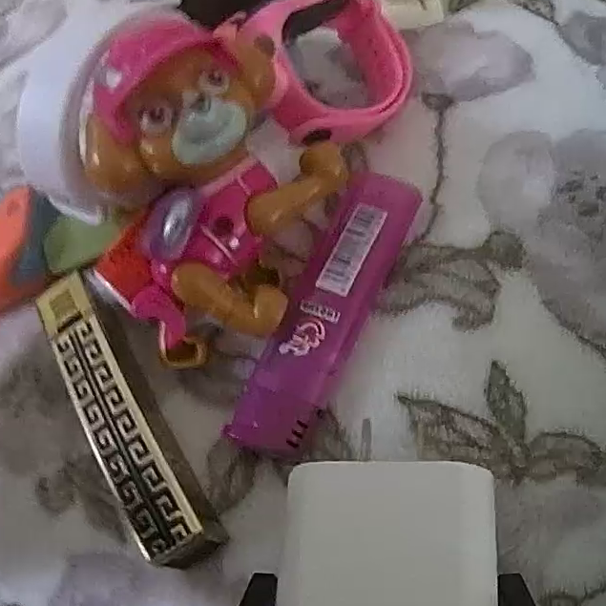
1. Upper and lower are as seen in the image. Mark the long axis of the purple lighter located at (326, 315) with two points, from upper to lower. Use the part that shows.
(401, 180) and (255, 453)
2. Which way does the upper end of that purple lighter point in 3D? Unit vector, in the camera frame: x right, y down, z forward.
[0.45, -0.83, 0.32]
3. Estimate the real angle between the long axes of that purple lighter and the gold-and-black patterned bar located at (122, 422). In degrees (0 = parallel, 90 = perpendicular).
57°.
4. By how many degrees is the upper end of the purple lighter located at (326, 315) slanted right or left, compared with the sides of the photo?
28° right.
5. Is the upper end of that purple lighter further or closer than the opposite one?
Further.
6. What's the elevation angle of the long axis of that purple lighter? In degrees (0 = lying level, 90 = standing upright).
1°.
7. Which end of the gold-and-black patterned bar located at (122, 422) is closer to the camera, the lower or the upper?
Lower.
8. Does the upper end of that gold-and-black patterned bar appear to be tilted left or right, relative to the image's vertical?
Left.
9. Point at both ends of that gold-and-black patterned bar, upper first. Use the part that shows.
(64, 276) and (192, 565)
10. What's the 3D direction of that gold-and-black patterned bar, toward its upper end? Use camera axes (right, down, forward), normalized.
[-0.48, -0.74, 0.47]
